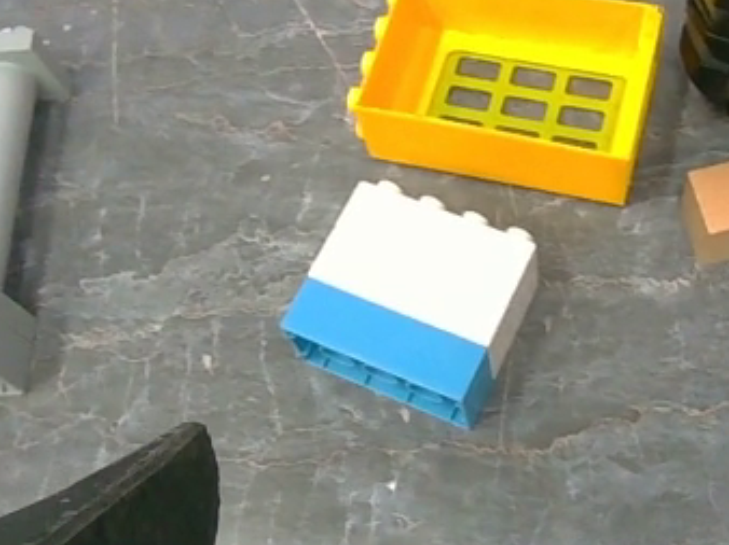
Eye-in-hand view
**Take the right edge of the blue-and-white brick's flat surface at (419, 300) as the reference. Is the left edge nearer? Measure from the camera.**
no

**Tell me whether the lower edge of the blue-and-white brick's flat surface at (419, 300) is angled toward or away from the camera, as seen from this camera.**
toward

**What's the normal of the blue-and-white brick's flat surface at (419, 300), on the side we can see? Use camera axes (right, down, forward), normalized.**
(-0.20, -0.43, -0.88)

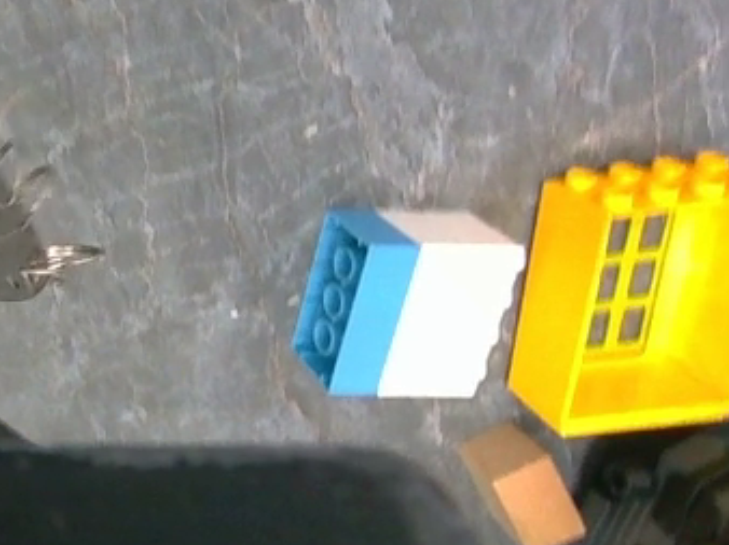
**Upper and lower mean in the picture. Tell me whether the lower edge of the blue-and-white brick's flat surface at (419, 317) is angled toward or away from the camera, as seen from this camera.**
away

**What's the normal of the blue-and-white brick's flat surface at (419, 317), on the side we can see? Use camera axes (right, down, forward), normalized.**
(0.47, 0.45, -0.76)

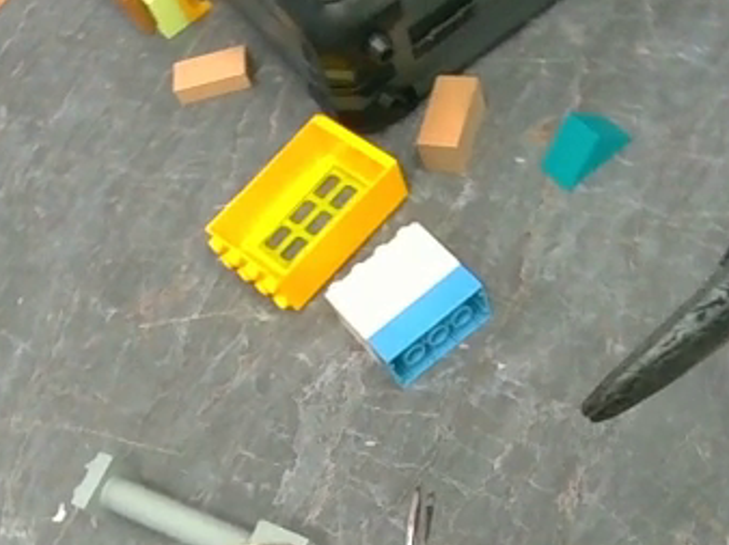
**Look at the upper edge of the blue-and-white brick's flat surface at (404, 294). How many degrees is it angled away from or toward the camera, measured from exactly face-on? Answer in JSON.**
{"direction": "away", "degrees": 31}

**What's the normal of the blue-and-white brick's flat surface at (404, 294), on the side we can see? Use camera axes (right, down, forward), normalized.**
(-0.29, -0.51, -0.81)

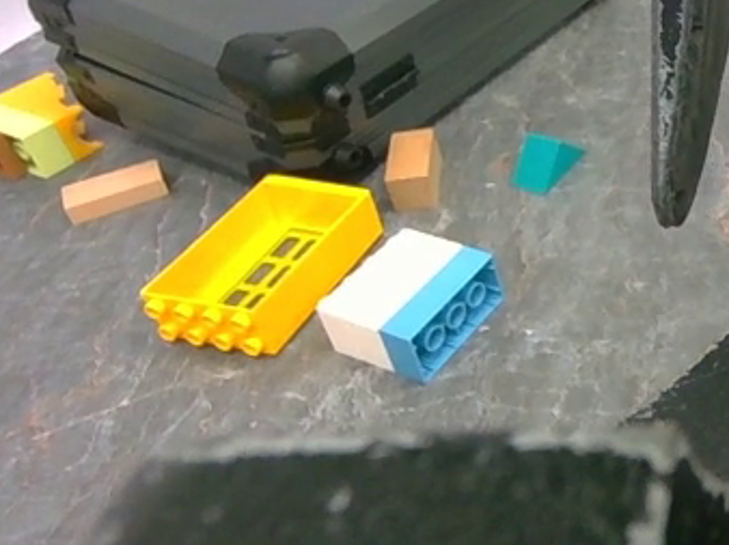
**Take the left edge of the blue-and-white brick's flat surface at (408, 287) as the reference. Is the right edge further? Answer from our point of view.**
no

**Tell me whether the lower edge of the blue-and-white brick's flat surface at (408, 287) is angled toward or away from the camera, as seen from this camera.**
toward

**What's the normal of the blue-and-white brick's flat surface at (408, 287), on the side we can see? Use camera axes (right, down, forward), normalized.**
(-0.29, -0.72, -0.64)

